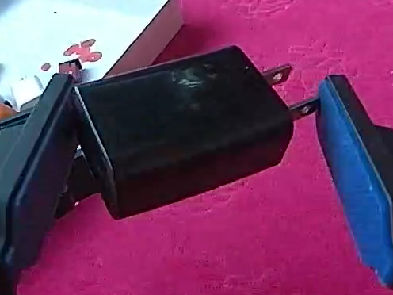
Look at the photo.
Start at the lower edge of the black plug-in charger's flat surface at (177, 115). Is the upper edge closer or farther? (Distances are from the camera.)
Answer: farther
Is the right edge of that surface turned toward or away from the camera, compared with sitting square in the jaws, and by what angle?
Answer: away from the camera by 5°
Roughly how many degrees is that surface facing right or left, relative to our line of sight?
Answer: right by 4°
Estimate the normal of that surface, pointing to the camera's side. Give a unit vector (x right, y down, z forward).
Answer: [0.09, -0.55, -0.83]
